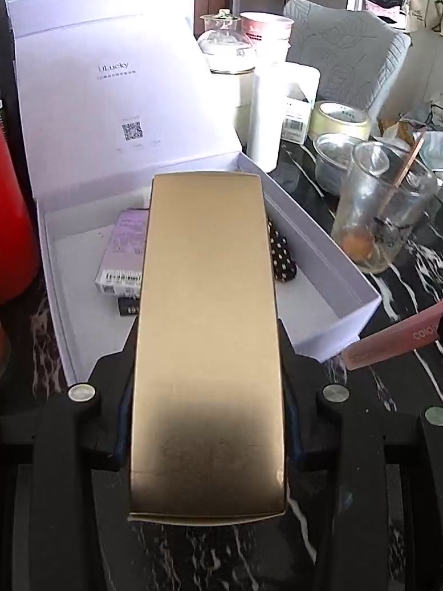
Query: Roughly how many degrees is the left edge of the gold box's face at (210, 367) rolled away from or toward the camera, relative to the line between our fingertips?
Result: 0 deg.
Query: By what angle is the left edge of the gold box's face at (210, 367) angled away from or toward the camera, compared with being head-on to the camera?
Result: 2 deg toward.
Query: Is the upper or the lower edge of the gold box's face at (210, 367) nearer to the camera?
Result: Lower.
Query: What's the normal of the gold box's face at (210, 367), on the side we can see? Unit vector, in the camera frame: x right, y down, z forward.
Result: (0.06, -0.38, -0.92)
